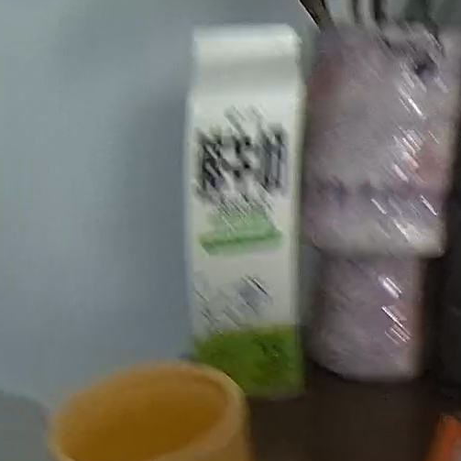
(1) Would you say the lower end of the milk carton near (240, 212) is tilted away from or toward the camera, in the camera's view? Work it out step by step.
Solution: Ends: lower (247, 401); upper (258, 24)
Axis, upper to lower (right, down, forward): x=0.03, y=0.98, z=0.18
Result: away from the camera
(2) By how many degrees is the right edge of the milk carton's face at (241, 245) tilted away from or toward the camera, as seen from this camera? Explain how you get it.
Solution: Normal (right, down, forward): x=0.08, y=0.20, z=-0.98
Result: away from the camera by 6°
